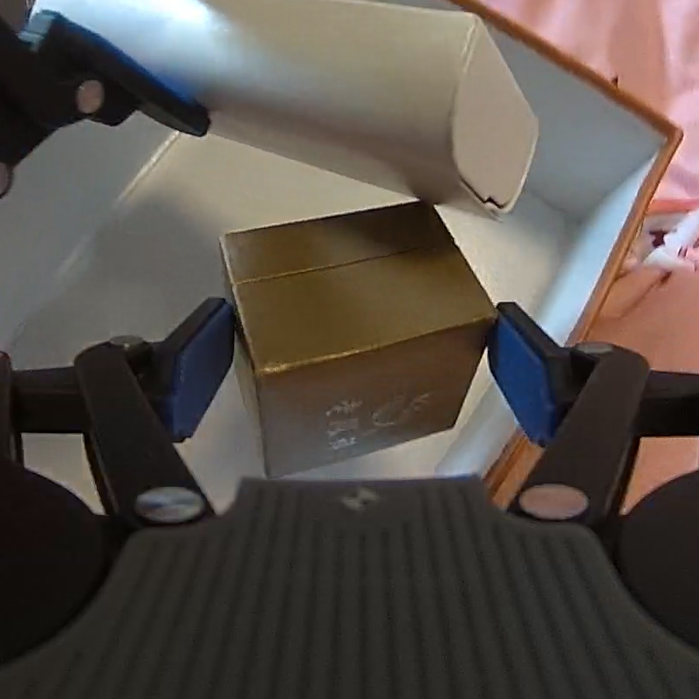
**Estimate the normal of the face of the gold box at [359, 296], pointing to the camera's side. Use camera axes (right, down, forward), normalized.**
[0.03, -0.54, -0.84]

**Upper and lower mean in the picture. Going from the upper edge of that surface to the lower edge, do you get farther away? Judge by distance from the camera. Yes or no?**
no

